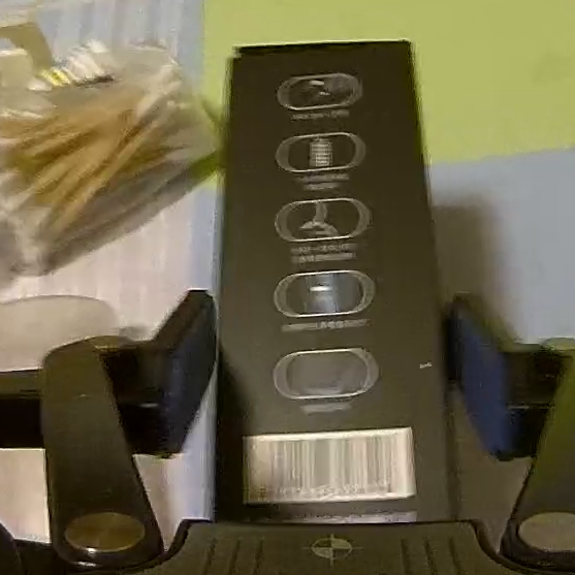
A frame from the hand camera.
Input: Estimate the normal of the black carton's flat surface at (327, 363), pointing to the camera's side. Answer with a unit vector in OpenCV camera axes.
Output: x=-0.13, y=-0.36, z=-0.92
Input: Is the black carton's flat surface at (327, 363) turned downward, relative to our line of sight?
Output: No
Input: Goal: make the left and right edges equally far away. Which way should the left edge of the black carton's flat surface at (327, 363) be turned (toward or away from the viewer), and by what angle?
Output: Turn it toward the viewer by 5 deg
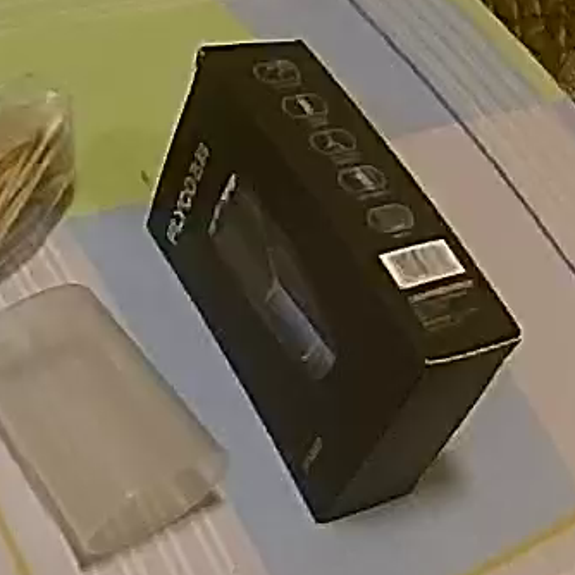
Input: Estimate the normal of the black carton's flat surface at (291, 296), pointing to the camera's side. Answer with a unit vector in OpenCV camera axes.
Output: x=-0.77, y=0.17, z=-0.62
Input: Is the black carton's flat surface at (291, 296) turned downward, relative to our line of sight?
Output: Yes
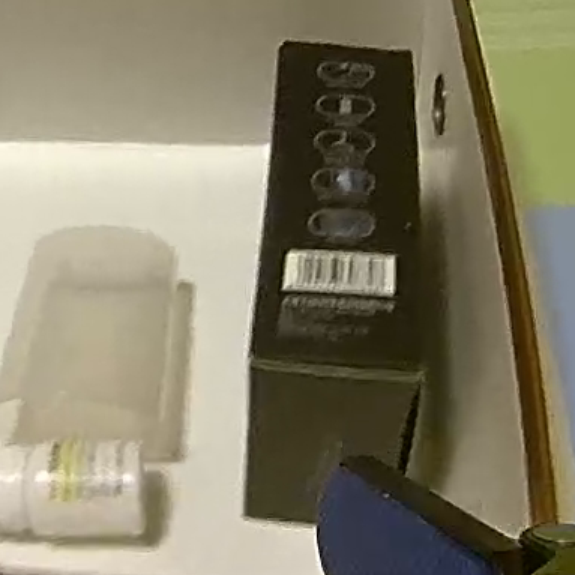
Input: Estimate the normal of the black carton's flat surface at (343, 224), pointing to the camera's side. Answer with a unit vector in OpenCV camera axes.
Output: x=0.00, y=-0.65, z=-0.76
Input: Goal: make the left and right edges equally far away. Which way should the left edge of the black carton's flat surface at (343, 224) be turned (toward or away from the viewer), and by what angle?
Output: Turn it away from the viewer by 3 deg
